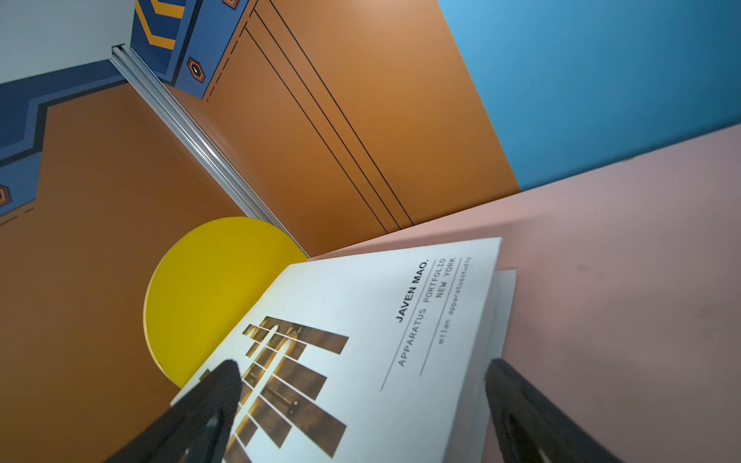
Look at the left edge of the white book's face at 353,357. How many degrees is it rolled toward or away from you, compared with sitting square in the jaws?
away by 33°
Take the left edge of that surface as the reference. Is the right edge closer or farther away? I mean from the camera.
closer
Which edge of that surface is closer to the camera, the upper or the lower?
lower
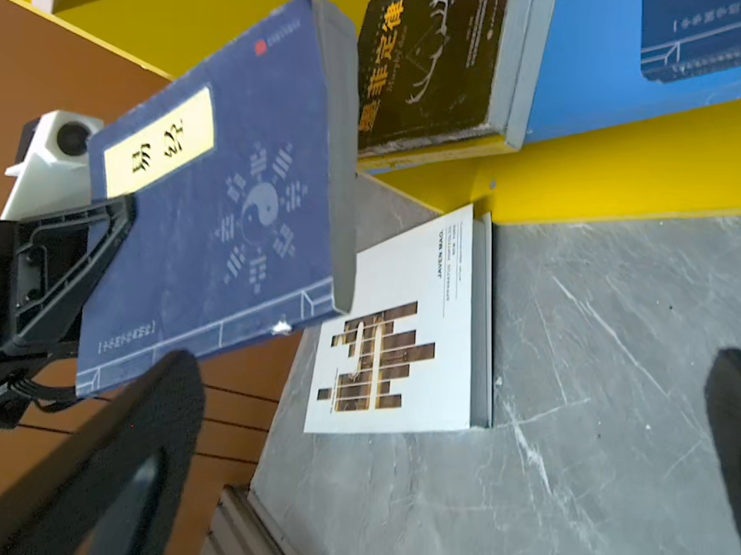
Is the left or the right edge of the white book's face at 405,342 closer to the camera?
right
